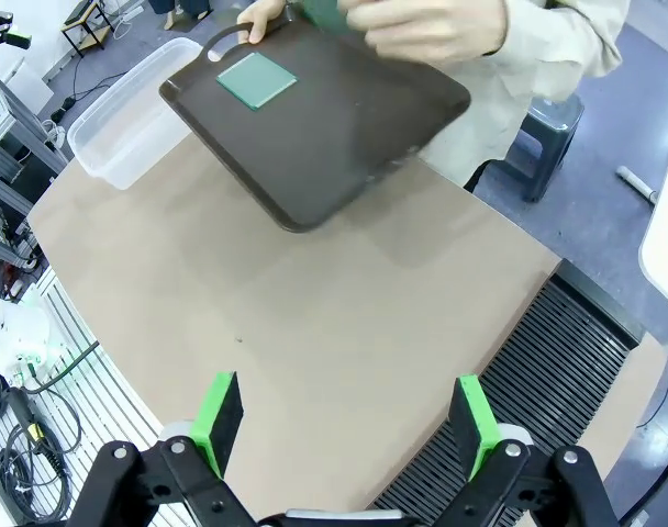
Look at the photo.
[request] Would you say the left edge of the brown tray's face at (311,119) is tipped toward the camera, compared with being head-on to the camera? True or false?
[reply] False
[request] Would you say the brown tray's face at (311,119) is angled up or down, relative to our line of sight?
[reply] Up
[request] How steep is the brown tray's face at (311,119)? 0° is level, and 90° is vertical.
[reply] 0°
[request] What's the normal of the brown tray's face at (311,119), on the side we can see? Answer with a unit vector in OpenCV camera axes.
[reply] [-0.11, -0.34, -0.93]
